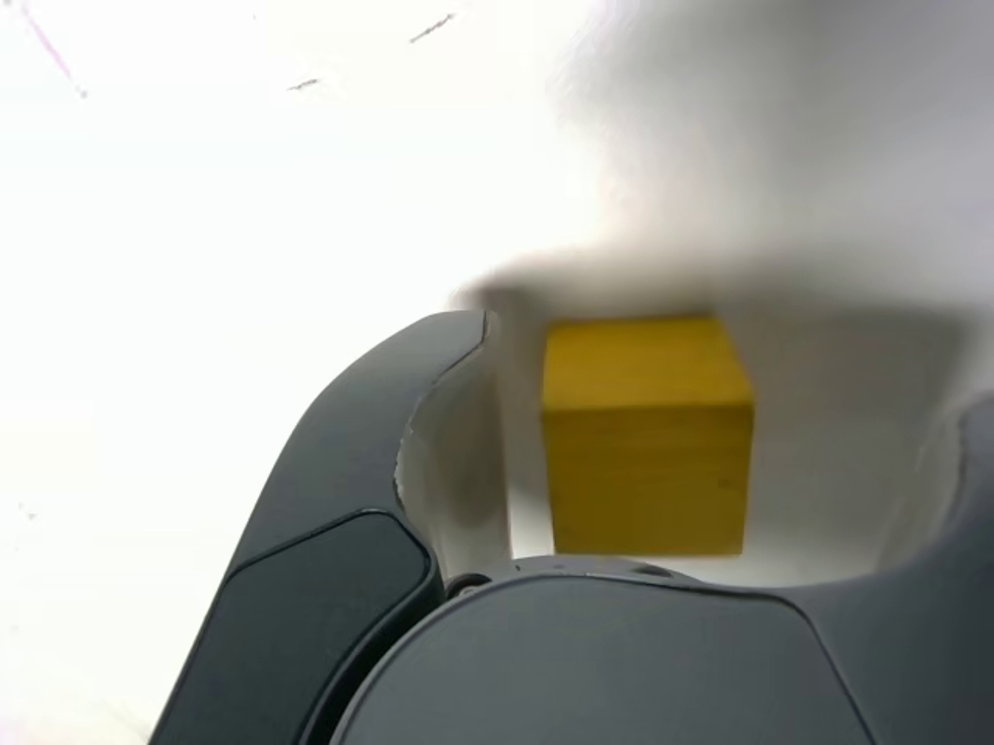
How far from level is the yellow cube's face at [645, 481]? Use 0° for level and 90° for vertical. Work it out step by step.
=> Normal (right, down, forward): [-0.09, 0.40, -0.91]
Up: [-0.13, 0.50, -0.86]
Result: 7 degrees
